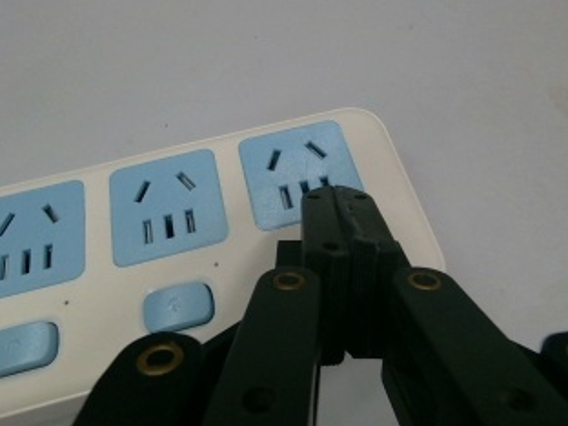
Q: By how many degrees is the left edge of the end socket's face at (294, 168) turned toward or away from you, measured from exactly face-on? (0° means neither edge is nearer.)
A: 4° away
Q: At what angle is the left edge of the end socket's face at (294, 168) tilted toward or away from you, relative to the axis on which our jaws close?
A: 1° away
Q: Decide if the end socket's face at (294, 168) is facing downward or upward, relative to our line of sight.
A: Up
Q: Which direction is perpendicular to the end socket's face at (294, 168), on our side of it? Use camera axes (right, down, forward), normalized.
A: x=-0.07, y=-0.46, z=-0.88
